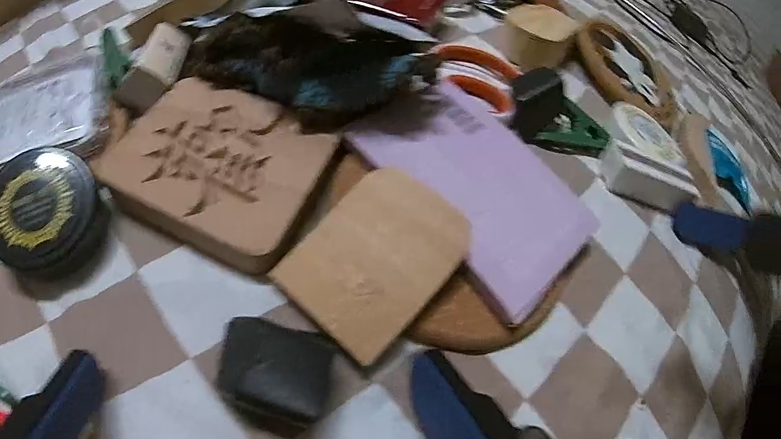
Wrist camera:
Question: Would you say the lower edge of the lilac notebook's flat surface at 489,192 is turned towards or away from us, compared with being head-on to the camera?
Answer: towards

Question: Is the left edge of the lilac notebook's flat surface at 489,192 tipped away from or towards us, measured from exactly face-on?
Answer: towards

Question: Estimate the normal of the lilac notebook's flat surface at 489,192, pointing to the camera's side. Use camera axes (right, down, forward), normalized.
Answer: [0.19, -0.55, -0.81]

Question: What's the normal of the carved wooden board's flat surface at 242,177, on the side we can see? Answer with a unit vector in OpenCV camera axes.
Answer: [0.26, -0.52, -0.82]

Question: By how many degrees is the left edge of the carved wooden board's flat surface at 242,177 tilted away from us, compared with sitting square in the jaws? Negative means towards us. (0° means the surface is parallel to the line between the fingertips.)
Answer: 3

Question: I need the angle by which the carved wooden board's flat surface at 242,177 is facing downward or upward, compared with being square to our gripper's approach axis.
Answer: up by 43 degrees

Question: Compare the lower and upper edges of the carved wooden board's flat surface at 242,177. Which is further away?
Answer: upper

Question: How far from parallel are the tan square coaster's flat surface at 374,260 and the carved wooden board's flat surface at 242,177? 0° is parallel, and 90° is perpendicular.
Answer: 15 degrees

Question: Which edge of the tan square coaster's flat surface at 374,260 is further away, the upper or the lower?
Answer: upper

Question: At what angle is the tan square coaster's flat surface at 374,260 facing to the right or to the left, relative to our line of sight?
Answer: 0 degrees

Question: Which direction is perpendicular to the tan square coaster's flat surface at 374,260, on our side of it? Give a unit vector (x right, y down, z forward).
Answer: [0.04, -0.43, -0.90]

